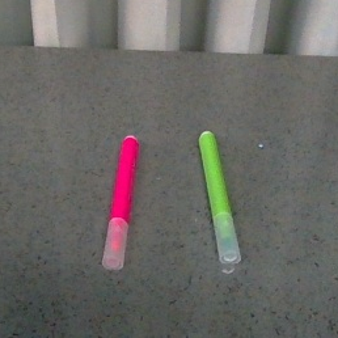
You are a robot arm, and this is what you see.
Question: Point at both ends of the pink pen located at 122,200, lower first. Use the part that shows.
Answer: 111,269 and 131,135

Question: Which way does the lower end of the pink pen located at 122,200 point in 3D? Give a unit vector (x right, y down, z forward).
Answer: (-0.05, 0.69, -0.72)

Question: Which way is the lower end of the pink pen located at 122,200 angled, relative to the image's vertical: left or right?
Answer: left

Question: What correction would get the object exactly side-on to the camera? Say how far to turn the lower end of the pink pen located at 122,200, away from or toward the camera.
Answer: turn it 43 degrees away from the camera

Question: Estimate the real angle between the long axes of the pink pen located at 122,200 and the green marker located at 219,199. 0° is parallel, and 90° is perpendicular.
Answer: 6 degrees

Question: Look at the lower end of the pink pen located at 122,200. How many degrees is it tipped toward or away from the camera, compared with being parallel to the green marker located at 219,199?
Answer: 1 degree away from the camera

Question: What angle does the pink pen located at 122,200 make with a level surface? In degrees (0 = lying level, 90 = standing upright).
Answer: 1 degree

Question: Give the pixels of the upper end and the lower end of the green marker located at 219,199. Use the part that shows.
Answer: 205,131 and 233,272

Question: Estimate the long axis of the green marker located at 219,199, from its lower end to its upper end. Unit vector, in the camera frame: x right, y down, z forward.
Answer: (-0.06, -0.69, 0.72)

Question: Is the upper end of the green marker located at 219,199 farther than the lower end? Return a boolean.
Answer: true

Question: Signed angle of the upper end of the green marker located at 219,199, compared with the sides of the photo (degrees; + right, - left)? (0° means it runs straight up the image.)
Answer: -11

